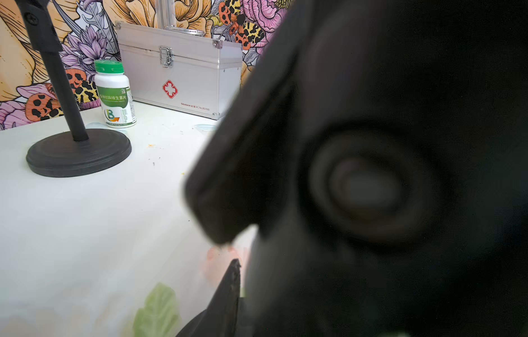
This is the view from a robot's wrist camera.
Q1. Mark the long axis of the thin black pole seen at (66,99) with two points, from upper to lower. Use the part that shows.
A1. (48,51) and (81,141)

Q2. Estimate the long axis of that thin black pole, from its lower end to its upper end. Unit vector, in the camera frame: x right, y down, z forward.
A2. x=0.20, y=-0.79, z=-0.59

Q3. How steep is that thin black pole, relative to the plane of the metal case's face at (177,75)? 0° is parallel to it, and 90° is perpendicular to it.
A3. 5°

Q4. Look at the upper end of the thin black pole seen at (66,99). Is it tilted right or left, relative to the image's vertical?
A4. Left

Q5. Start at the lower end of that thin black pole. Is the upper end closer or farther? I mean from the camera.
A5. Closer

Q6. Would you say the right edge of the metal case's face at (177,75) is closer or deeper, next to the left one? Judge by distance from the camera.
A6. Closer

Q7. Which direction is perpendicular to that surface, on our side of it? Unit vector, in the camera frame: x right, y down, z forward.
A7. x=-0.23, y=0.46, z=-0.86

